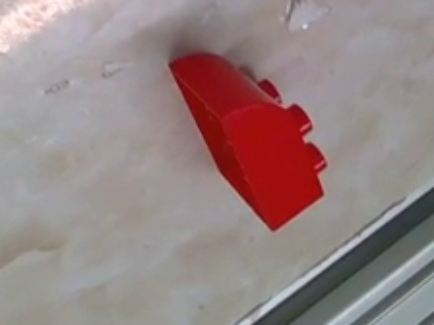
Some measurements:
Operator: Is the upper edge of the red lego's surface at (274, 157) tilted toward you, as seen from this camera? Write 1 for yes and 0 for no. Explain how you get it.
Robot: Normal (right, down, forward): [0.41, 0.56, -0.72]
Result: 1
